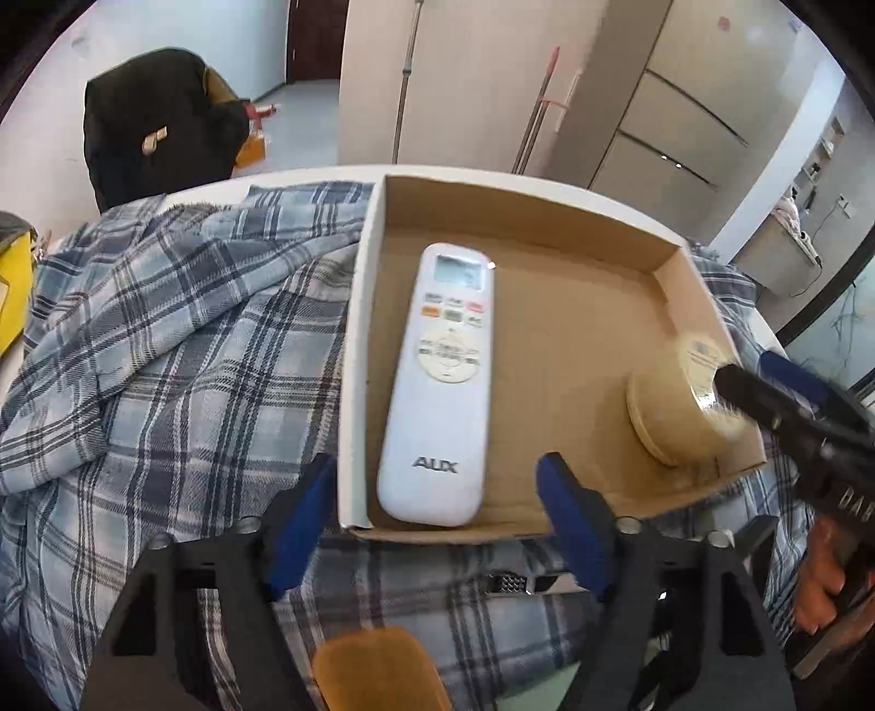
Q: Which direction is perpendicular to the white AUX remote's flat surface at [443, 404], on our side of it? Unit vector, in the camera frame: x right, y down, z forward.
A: x=0.18, y=-0.50, z=-0.85
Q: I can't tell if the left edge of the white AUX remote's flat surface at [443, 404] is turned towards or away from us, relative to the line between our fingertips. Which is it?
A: towards us
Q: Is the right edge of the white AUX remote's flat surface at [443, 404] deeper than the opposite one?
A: yep
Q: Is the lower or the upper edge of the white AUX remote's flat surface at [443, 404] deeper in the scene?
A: the upper edge
